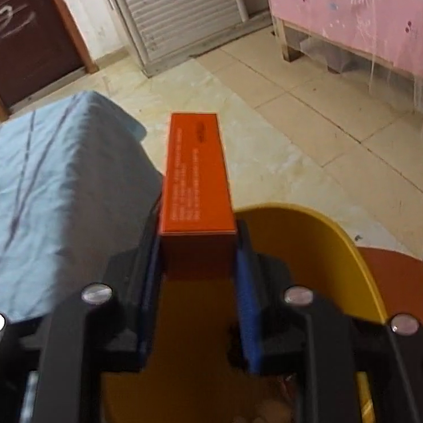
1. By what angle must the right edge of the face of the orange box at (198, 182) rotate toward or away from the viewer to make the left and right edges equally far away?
Turn it 2° toward the viewer.
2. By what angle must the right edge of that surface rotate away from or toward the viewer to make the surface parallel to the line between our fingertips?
Turn it 1° toward the viewer.
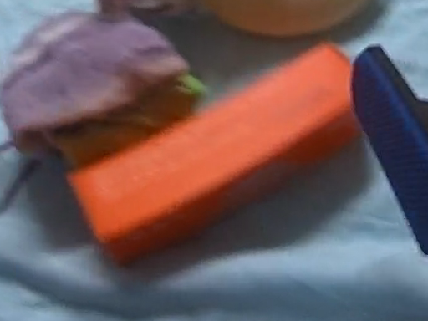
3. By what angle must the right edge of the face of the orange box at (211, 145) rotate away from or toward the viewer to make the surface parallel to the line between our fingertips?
Turn it 7° away from the viewer.
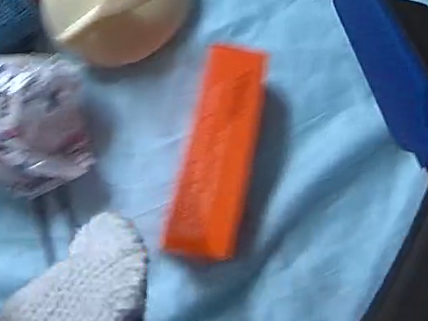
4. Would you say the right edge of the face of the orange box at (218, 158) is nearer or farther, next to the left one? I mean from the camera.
Farther.
